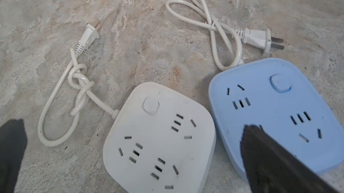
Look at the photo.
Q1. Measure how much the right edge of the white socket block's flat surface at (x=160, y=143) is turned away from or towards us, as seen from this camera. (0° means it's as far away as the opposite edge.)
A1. Towards us by 11 deg

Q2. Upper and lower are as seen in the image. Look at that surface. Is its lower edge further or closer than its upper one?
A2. Closer

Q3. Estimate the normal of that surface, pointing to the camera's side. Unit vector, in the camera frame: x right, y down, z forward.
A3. [-0.14, -0.40, -0.91]

